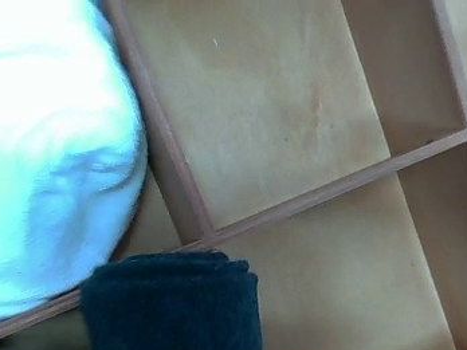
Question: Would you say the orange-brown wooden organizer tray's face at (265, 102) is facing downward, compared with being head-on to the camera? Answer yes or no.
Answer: no

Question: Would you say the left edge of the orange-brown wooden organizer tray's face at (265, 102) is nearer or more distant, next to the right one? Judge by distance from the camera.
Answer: nearer

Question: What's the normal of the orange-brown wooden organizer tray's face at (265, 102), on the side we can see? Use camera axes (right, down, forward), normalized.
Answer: x=0.22, y=-0.14, z=-0.97

